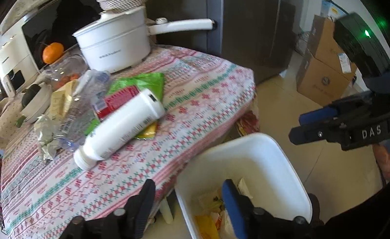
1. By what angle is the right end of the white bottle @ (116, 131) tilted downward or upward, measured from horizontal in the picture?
39° upward
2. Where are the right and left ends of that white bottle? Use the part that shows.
(158, 99) and (78, 165)
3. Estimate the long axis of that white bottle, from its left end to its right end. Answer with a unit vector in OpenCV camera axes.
x=0.78, y=-0.56, z=0.26
